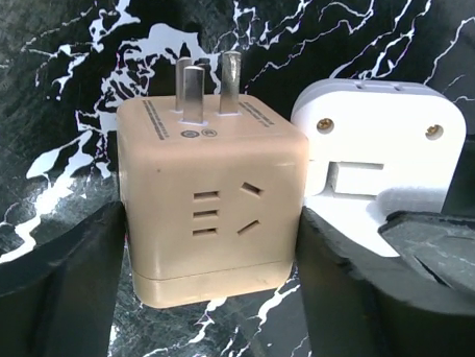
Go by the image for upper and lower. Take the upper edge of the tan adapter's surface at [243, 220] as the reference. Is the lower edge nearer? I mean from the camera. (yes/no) no
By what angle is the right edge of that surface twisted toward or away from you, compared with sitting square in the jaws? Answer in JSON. {"direction": "away", "degrees": 15}
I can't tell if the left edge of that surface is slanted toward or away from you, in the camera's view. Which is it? toward
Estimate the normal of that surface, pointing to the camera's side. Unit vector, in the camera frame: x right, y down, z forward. (0.30, 0.42, -0.86)
